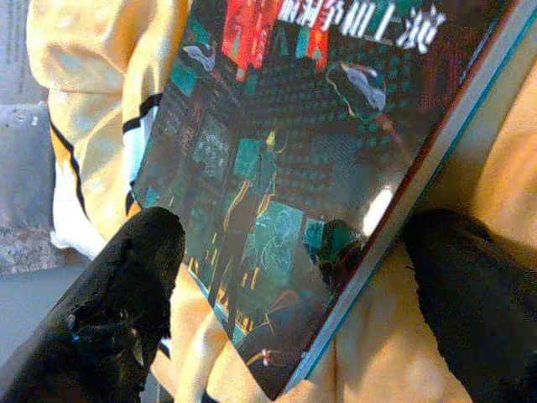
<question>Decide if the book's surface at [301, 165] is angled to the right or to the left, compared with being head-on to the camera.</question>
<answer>Left.</answer>
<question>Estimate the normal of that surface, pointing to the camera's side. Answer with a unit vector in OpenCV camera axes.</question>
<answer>x=-0.77, y=-0.04, z=-0.64</answer>
